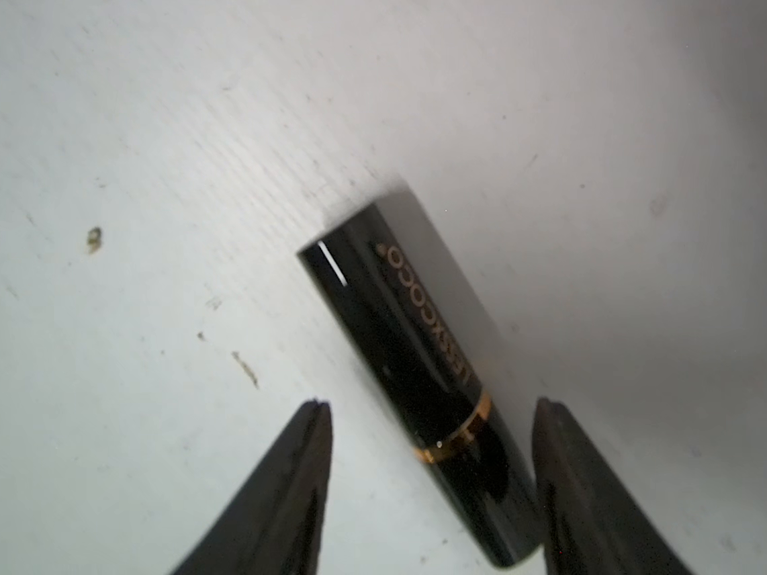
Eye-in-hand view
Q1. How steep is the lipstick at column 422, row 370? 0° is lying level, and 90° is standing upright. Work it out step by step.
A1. Ends: lower column 529, row 553; upper column 337, row 225
Axis, upper to lower (right, down, forward): x=0.53, y=0.82, z=0.24
Up: x=-0.16, y=0.38, z=-0.91
Result: 0 deg

